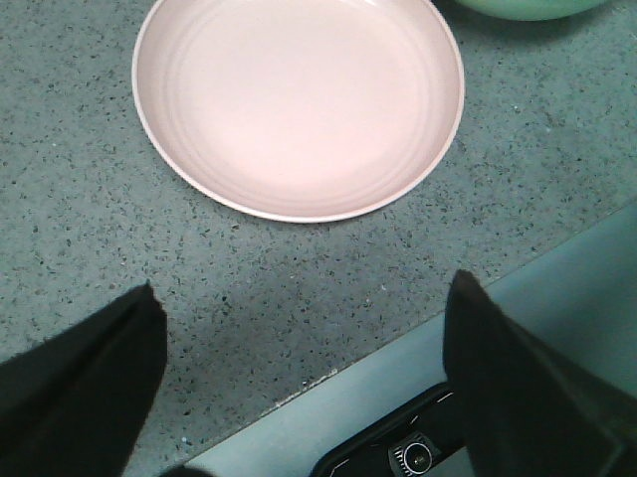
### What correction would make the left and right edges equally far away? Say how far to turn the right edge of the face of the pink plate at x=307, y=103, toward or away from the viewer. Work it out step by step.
Normal (right, down, forward): x=0.08, y=-0.30, z=-0.95
Result: Turn it toward the viewer by 4 degrees

